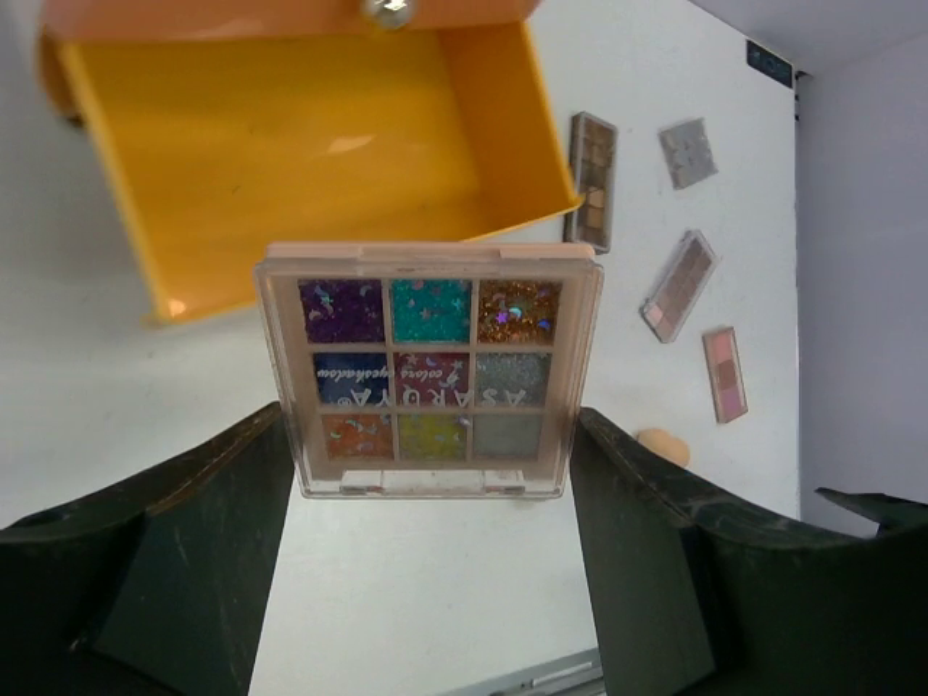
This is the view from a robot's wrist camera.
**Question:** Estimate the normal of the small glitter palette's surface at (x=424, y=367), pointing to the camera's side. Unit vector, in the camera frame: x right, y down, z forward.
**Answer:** x=0.02, y=0.52, z=-0.85

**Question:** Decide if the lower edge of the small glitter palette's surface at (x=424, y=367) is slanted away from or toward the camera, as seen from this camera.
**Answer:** Away

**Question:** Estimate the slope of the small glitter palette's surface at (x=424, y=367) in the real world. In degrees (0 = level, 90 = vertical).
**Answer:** 45°

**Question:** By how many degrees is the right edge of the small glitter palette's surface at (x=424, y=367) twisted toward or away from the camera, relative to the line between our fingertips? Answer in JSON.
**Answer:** {"direction": "away", "degrees": 1}

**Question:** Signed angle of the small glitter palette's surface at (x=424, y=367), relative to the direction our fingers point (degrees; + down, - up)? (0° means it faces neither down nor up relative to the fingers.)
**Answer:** -19

